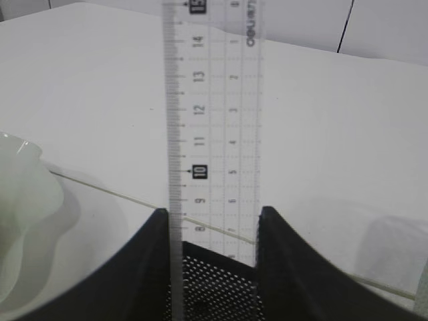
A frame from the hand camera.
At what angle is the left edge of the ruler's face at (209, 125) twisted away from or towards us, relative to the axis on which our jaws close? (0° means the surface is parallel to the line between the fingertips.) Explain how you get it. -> Normal (right, down, forward): (-0.01, 0.27, -0.96)
Line between the fingertips: (1.00, -0.01, 0.02)
Result: 2° away
